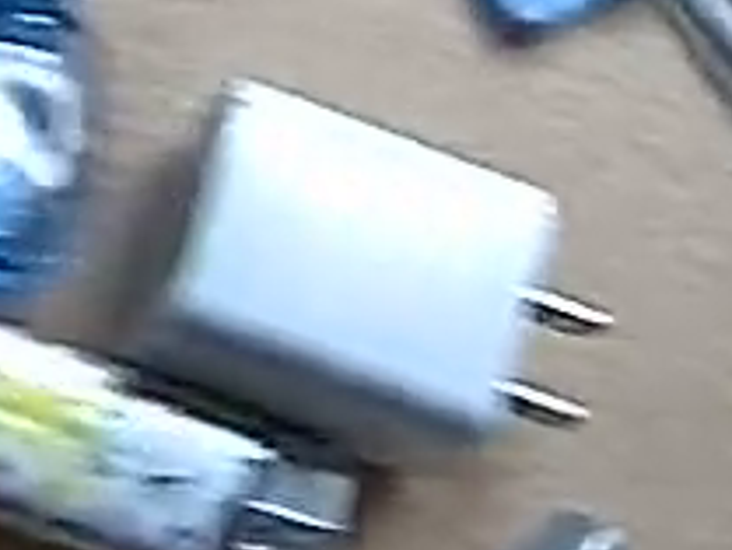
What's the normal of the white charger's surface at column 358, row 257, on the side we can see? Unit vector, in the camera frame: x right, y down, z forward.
[0.42, -0.26, -0.87]

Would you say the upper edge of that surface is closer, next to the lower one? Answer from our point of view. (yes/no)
no

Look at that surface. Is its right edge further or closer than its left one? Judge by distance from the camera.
further

